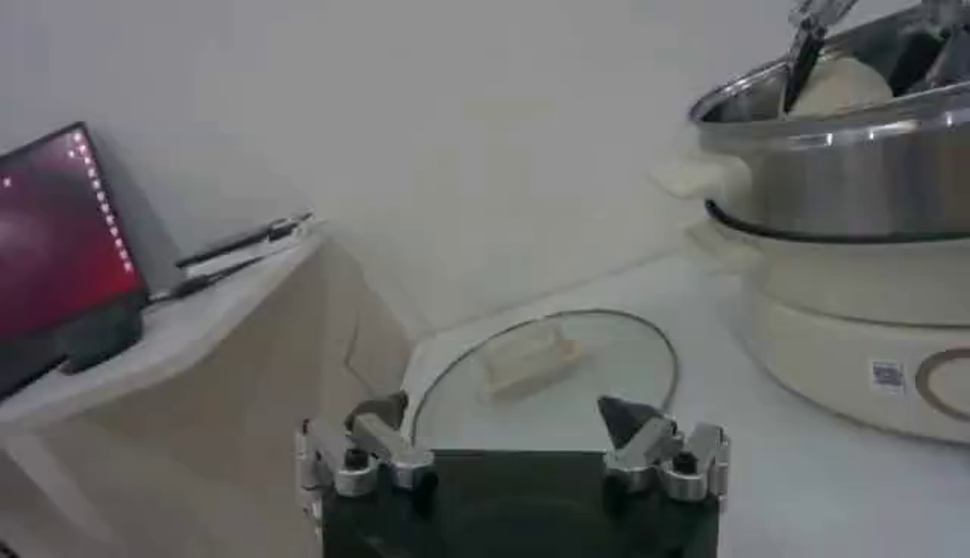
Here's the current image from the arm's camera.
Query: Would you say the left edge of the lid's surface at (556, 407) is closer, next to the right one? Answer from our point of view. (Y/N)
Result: N
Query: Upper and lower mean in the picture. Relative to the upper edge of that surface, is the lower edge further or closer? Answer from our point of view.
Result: Closer
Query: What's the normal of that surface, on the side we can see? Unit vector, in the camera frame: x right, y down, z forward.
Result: [-0.38, -0.85, -0.36]
